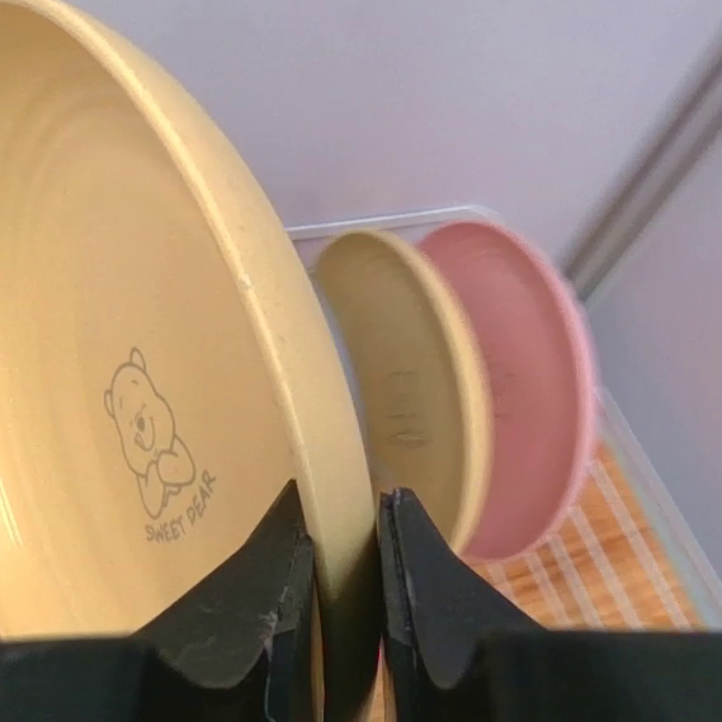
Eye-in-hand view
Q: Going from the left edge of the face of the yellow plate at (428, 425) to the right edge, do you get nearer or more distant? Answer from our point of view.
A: Nearer
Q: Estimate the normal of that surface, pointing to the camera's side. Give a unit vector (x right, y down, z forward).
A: (-0.92, 0.05, -0.38)
